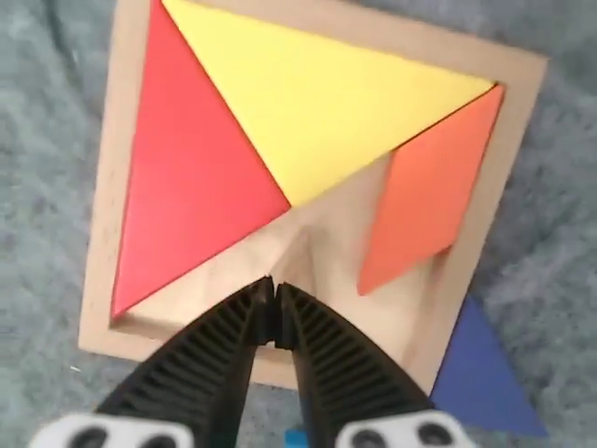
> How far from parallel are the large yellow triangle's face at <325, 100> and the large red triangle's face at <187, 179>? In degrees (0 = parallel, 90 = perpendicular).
2 deg
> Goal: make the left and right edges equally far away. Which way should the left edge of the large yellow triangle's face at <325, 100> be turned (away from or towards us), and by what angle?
Turn it 6 deg away from us
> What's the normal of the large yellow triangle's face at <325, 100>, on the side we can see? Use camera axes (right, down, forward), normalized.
(0.05, 0.28, -0.96)
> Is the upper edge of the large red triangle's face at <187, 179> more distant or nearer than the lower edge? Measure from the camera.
Nearer
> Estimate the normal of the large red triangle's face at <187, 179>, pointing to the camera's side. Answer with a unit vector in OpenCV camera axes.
(0.01, 0.26, -0.97)
